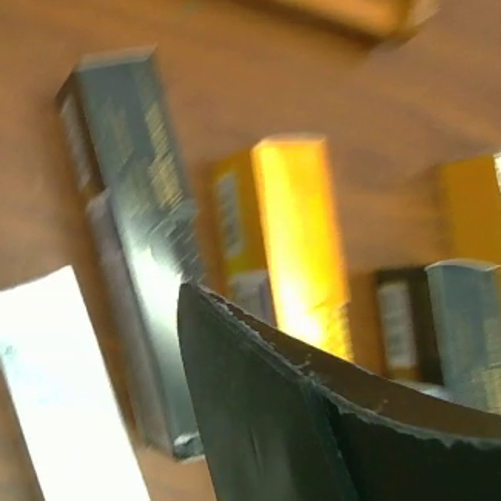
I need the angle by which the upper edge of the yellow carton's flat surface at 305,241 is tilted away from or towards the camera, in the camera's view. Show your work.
Normal (right, down, forward): x=0.49, y=-0.09, z=-0.87
Result: 7° away from the camera

